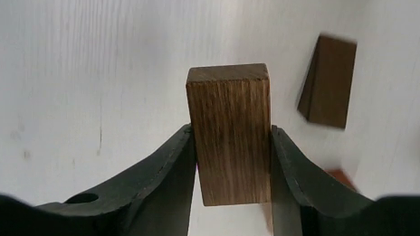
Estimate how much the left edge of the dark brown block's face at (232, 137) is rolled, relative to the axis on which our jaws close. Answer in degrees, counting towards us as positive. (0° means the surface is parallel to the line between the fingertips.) 4
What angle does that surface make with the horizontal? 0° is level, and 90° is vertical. 10 deg
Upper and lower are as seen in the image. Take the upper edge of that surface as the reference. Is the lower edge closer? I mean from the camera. nope
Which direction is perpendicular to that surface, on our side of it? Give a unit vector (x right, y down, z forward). [-0.03, 0.50, -0.87]
